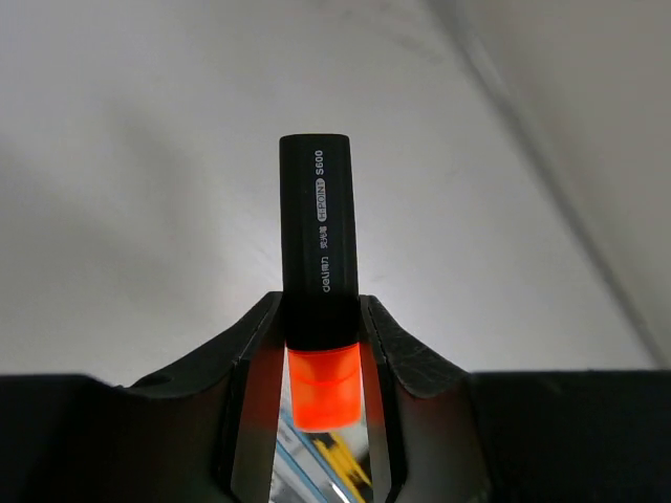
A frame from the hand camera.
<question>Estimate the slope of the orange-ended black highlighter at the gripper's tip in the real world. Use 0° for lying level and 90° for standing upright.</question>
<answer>2°</answer>
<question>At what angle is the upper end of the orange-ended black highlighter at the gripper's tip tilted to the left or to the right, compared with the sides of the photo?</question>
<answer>4° left</answer>
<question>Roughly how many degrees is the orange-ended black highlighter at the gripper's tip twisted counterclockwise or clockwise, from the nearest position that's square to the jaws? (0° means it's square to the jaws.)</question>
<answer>4° CCW</answer>
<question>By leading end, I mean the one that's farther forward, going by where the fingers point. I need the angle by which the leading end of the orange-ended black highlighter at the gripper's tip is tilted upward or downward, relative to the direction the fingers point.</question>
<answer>47° up</answer>
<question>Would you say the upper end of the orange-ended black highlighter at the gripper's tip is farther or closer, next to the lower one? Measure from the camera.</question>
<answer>Closer</answer>
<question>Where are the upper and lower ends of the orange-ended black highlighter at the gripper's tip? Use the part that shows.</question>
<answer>(310, 134) and (330, 430)</answer>
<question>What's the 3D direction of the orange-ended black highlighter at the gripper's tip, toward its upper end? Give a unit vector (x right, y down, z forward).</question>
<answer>(-0.06, -0.99, -0.12)</answer>
